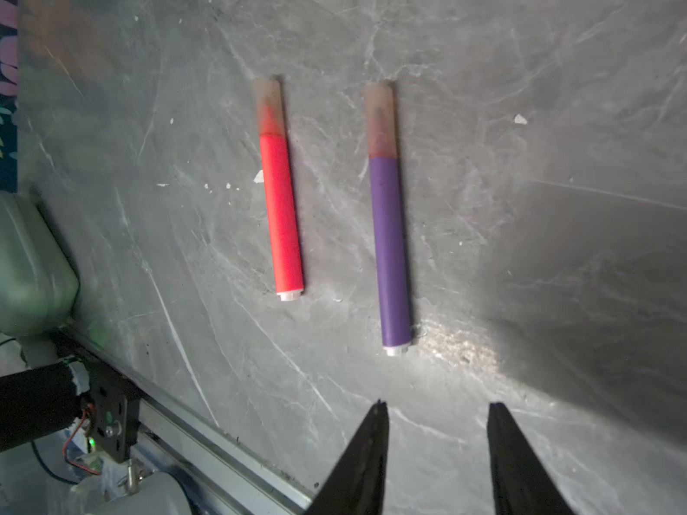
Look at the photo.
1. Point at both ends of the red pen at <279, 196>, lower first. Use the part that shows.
<290, 300> and <267, 78>
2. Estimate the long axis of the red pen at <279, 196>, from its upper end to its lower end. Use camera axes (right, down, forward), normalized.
(0.12, 0.99, -0.04)
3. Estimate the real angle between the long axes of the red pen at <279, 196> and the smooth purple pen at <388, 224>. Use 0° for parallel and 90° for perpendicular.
3 degrees
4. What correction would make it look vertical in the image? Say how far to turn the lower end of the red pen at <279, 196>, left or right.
Turn it left by 6 degrees
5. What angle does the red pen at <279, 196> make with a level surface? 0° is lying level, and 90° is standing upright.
1 degree
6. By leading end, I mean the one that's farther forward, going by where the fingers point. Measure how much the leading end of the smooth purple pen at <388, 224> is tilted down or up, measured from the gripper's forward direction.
Up by 63 degrees
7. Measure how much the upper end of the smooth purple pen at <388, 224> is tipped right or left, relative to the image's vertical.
Left by 4 degrees
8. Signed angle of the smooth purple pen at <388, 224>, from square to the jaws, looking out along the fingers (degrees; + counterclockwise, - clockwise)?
5
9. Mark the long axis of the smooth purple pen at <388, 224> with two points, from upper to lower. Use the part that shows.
<378, 82> and <399, 355>
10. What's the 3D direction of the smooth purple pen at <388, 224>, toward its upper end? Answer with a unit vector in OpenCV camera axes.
(-0.08, -1.00, 0.01)
